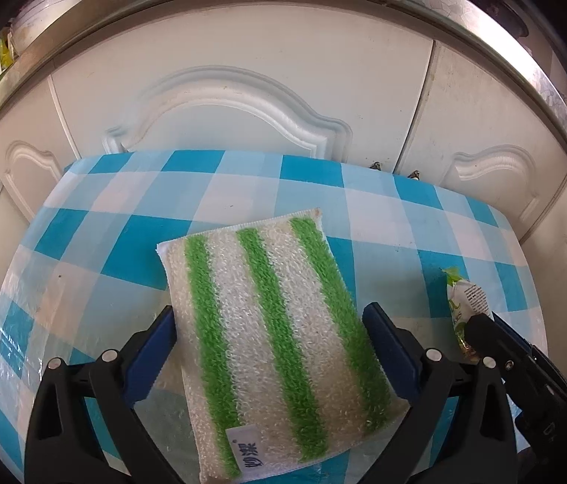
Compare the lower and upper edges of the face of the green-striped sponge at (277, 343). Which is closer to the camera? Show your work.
Normal (right, down, forward): (0.11, -0.57, -0.81)
Result: The lower edge
